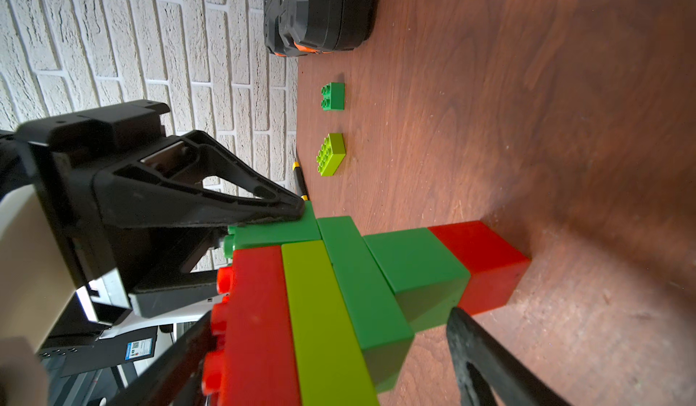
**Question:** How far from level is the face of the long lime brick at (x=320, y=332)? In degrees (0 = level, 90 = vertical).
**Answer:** 89°

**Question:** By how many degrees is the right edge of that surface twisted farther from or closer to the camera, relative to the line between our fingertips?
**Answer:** farther from the camera by 5°

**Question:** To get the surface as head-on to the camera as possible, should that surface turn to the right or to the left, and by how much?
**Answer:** turn it to the left by 3°

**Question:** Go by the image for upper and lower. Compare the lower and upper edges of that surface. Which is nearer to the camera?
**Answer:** the lower edge

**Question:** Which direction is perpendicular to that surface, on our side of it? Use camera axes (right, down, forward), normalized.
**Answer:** x=0.11, y=-0.86, z=-0.50

